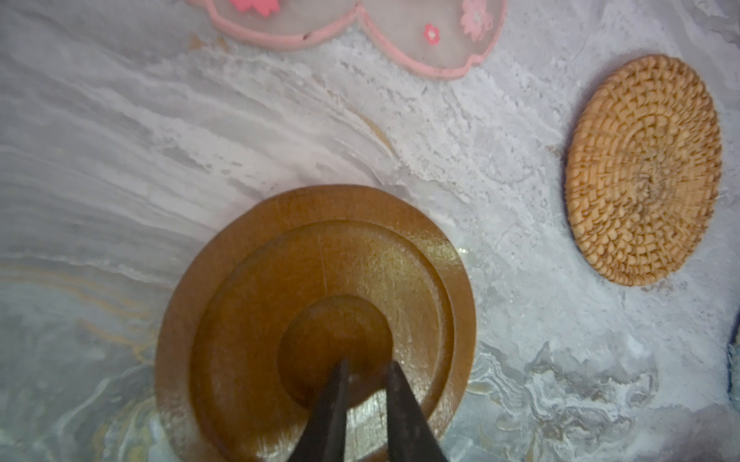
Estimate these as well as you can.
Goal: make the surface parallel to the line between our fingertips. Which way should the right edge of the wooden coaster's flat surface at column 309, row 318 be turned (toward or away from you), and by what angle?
Turn it 14° toward me
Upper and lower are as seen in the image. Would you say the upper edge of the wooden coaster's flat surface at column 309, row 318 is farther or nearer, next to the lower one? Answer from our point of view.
Nearer
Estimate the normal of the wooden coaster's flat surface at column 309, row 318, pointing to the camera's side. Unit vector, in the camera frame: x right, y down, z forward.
x=0.25, y=0.13, z=-0.96
